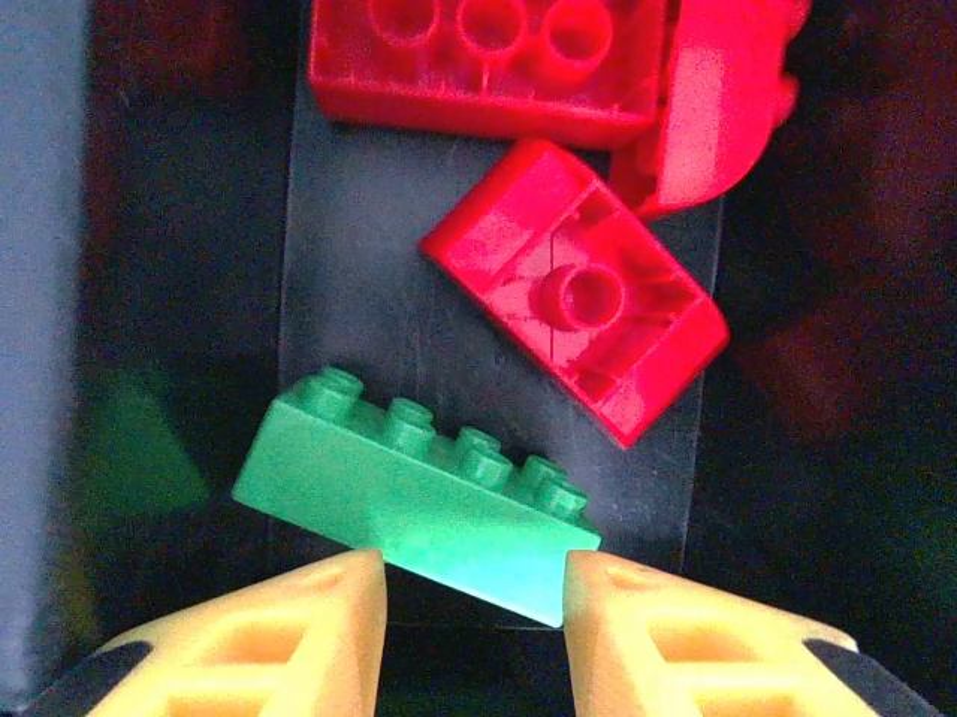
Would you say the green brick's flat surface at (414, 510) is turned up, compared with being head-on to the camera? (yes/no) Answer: No.
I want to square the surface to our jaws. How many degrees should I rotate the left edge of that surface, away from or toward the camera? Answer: Turn it 5° away from the camera.
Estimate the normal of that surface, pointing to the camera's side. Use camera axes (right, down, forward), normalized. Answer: [0.11, 0.13, -0.99]
